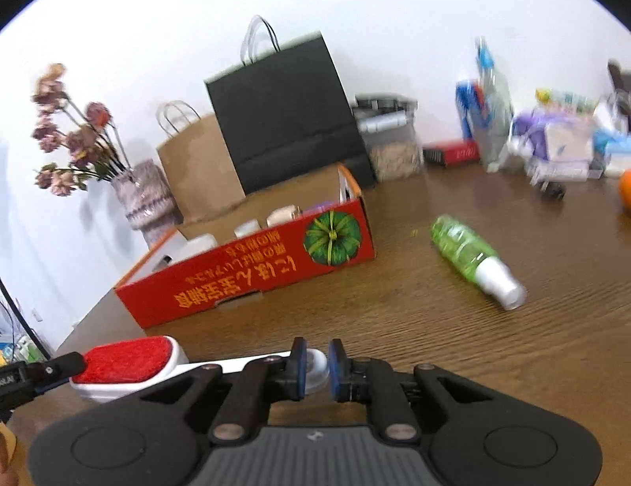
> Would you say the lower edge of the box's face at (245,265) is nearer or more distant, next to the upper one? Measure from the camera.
More distant.
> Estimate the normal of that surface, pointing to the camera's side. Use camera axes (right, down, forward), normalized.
(0.03, 0.43, -0.90)
